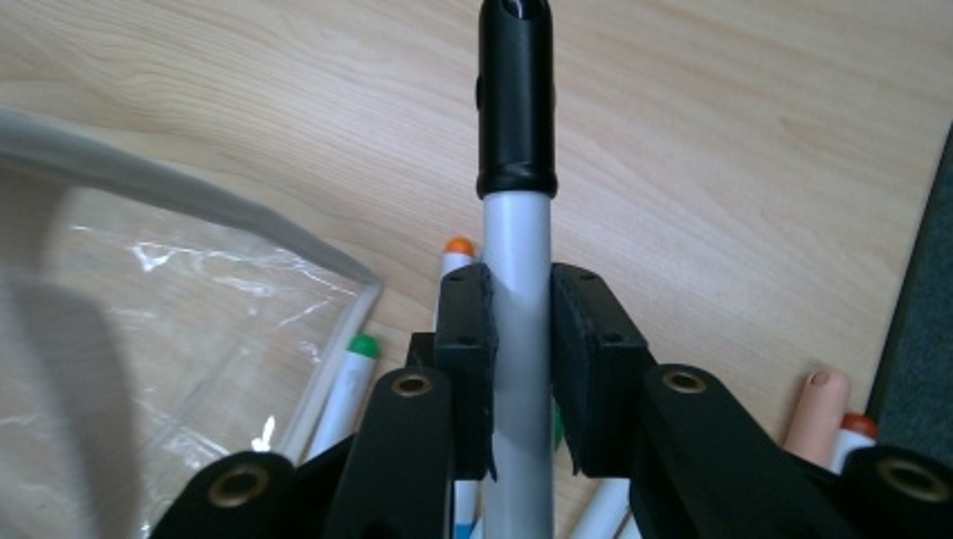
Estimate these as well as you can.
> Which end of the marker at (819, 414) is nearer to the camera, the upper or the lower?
lower
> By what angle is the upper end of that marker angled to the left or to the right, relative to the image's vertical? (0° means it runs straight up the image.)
right by 17°
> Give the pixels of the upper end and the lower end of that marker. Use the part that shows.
(833, 368) and (805, 460)
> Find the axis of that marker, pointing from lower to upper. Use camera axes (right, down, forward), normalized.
x=0.44, y=-0.88, z=0.21
